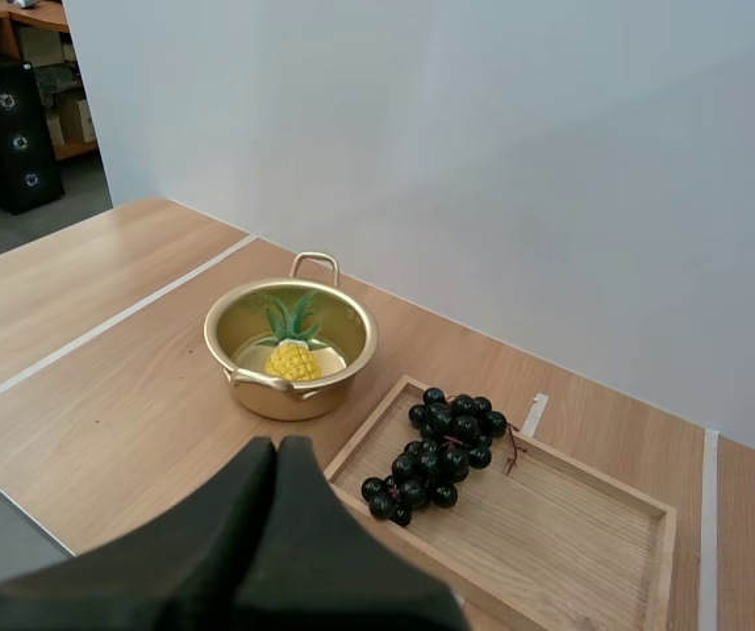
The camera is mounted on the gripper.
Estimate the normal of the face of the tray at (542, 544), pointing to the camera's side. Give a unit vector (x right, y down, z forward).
[0.13, -0.79, -0.61]
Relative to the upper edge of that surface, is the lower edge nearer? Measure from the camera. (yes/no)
yes
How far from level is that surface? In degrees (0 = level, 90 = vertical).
1°
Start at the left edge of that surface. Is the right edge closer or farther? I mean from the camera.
farther
